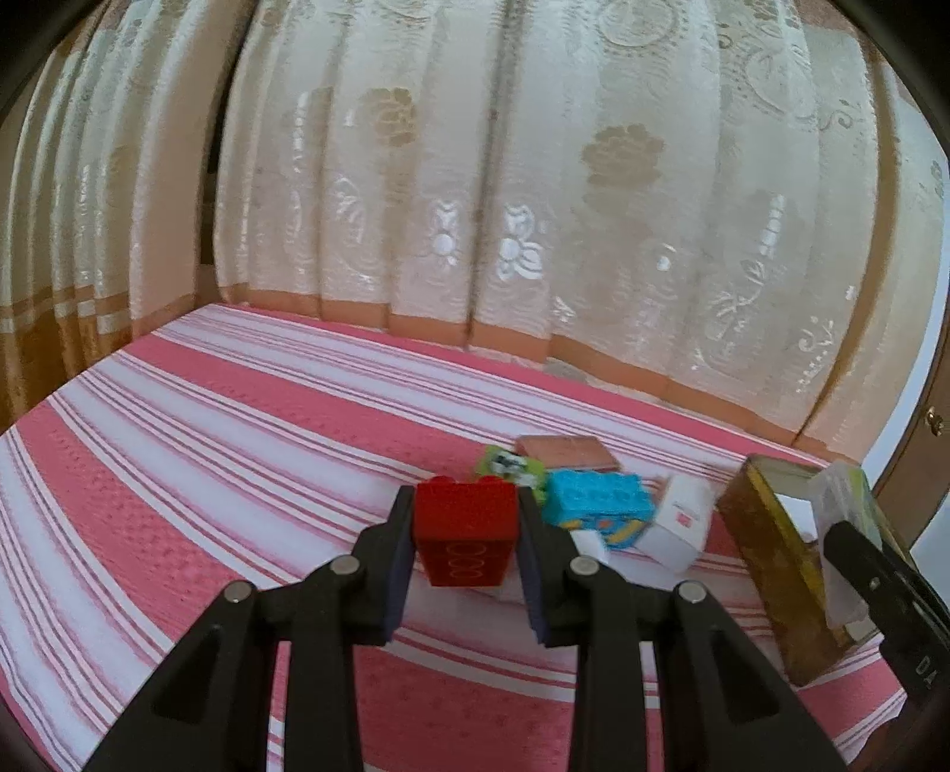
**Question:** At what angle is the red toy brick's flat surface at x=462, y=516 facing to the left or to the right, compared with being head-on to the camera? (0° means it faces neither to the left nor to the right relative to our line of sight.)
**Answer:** 1 degree to the left.

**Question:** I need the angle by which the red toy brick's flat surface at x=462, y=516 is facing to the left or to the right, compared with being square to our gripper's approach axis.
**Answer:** 3 degrees to the left.

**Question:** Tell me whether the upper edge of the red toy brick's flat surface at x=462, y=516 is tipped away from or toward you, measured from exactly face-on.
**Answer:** Away from me.

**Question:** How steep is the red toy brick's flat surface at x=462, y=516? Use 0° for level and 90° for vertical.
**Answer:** 32 degrees.

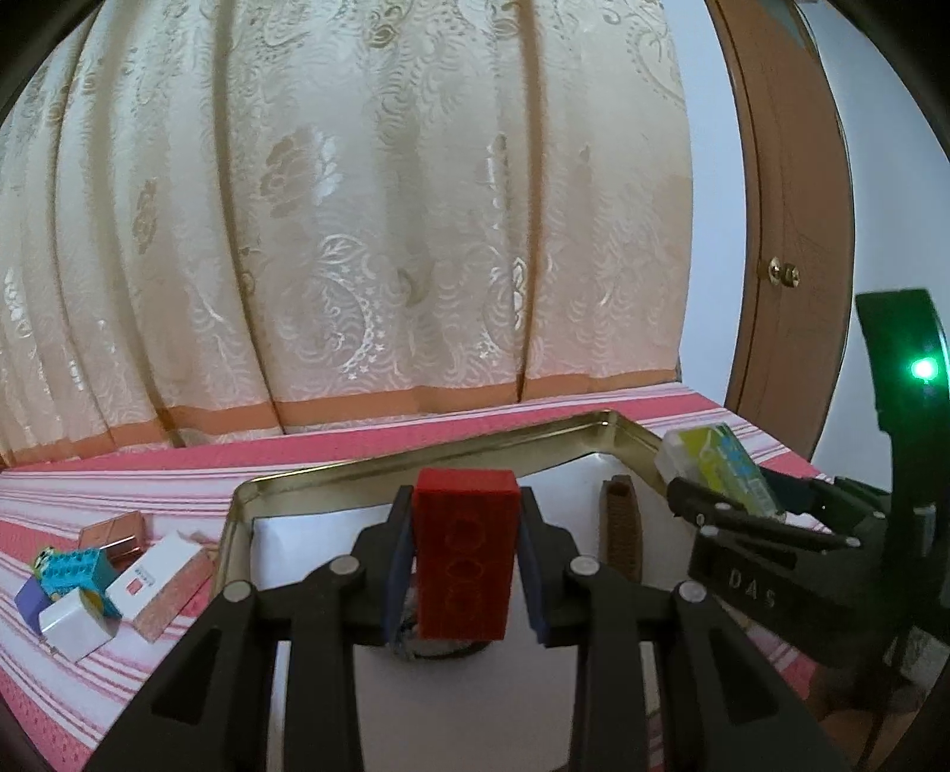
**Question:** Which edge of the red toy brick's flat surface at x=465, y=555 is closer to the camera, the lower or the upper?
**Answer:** The upper edge.

